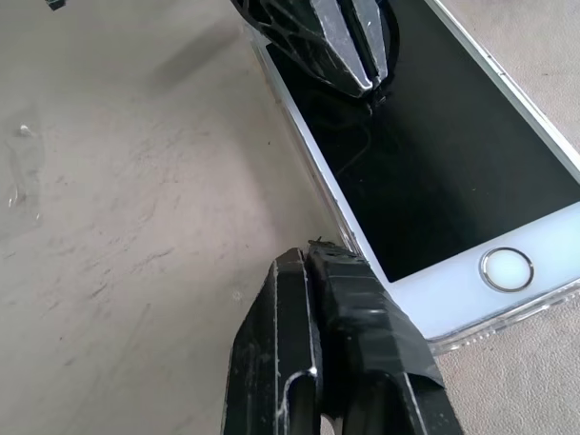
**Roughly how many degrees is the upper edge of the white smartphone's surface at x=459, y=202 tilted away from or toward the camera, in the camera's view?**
27° away

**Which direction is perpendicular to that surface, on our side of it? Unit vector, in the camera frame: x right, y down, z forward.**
x=-0.15, y=-0.41, z=-0.90

